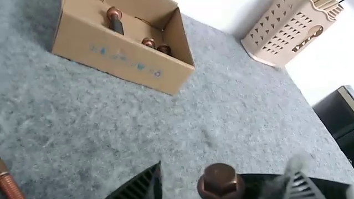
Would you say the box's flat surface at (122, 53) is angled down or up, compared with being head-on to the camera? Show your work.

Normal (right, down, forward): x=0.16, y=0.73, z=-0.66
Result: down

